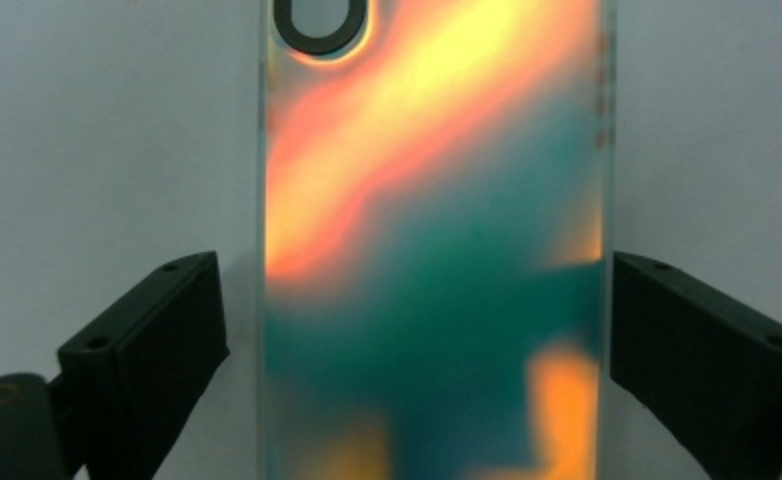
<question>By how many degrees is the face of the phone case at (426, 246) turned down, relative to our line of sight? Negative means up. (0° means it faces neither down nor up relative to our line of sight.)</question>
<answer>1</answer>
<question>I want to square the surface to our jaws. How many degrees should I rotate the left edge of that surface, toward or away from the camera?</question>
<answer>Turn it 3° toward the camera.</answer>
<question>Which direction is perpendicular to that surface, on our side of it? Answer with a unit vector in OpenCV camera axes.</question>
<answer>[0.00, 0.00, -1.00]</answer>
